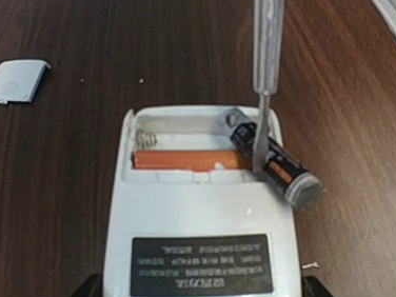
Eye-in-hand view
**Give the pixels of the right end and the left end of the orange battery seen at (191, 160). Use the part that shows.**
(248, 159) and (134, 160)

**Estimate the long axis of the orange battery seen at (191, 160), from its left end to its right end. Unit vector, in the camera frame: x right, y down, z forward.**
(1.00, -0.01, 0.01)

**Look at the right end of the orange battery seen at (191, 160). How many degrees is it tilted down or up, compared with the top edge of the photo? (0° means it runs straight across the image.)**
0 deg

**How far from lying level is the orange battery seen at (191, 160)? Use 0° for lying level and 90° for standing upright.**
12 deg

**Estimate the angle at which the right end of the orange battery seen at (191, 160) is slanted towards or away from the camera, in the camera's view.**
1 deg towards the camera

